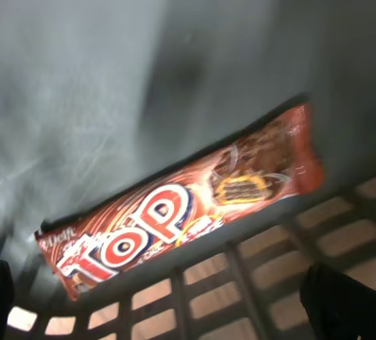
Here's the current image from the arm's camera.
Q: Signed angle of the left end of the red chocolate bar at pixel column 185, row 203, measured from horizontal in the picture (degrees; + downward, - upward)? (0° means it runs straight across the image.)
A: 26
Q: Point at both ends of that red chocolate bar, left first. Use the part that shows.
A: column 49, row 269 and column 325, row 135
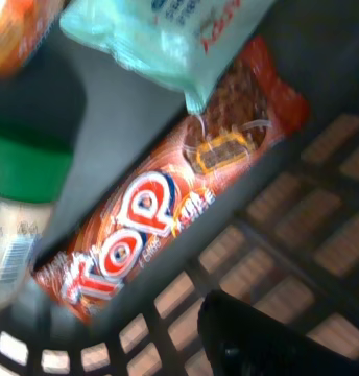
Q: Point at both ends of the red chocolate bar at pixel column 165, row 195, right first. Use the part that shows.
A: column 300, row 63 and column 55, row 302
